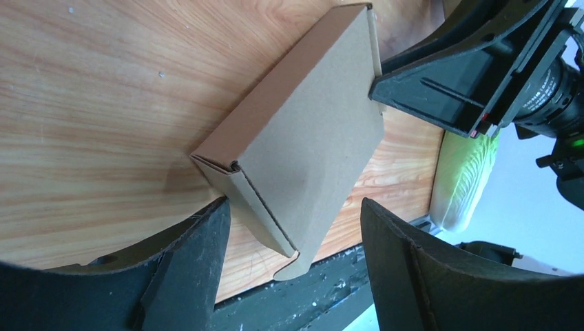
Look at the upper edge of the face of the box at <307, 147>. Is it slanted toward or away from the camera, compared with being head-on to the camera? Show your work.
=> Normal (right, down, forward): x=0.77, y=0.22, z=-0.60
Result: Toward the camera
